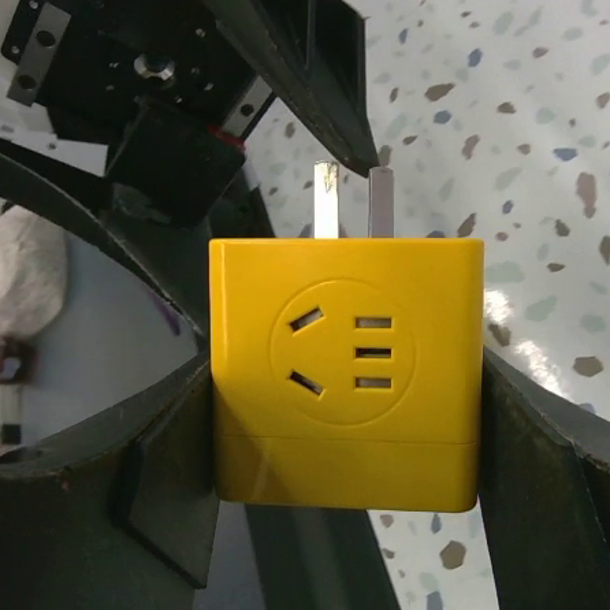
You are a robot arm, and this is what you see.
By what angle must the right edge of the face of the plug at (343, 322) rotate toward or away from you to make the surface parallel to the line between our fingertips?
Turn it away from me by 4 degrees.
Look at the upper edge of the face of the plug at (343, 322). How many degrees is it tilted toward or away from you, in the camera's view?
Toward me by 8 degrees.
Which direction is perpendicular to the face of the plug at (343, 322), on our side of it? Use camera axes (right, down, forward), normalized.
x=-0.16, y=0.10, z=-0.98
